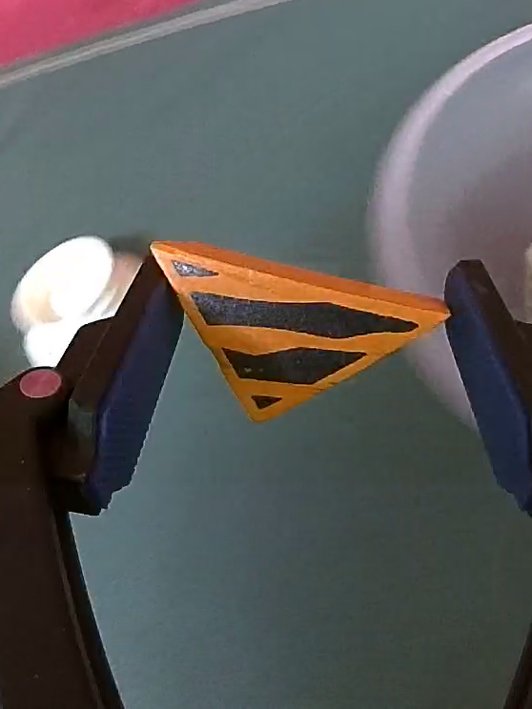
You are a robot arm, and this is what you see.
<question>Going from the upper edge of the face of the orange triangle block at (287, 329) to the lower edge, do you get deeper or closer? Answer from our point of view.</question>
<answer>Deeper</answer>
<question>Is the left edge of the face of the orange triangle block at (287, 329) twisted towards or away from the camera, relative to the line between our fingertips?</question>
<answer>Away</answer>
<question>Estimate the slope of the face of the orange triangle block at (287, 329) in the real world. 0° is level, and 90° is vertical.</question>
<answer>66°</answer>
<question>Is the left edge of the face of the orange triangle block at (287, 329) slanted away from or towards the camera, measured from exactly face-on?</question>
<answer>Away</answer>
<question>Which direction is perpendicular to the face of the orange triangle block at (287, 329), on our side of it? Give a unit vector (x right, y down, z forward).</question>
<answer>x=-0.22, y=0.60, z=-0.77</answer>
